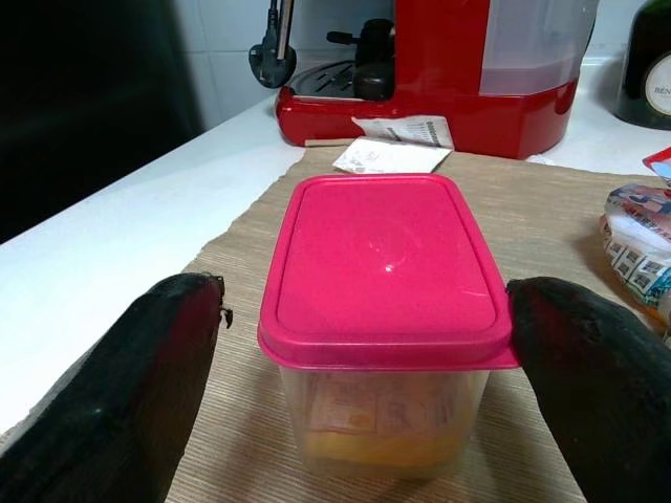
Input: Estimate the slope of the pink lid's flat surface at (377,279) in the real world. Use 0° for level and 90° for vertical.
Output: 2 degrees
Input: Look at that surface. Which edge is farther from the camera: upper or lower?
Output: The upper edge
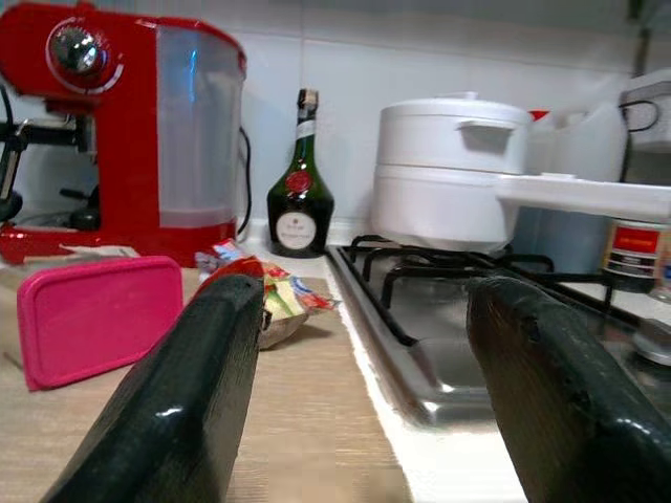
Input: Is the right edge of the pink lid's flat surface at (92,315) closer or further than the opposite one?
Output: Further
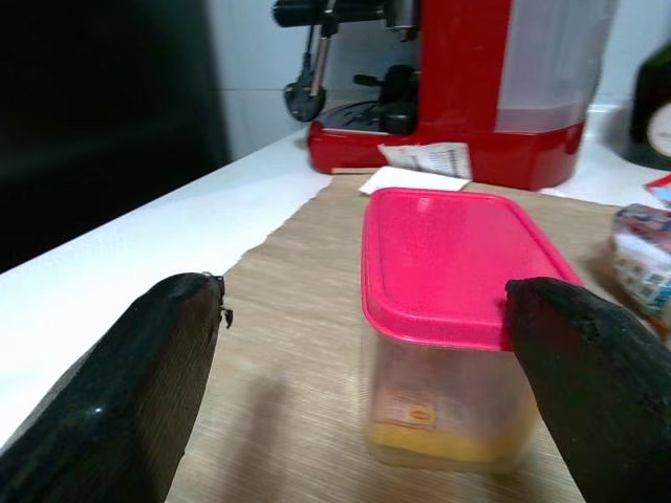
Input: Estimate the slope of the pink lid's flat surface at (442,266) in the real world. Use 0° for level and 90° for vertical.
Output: 2 degrees
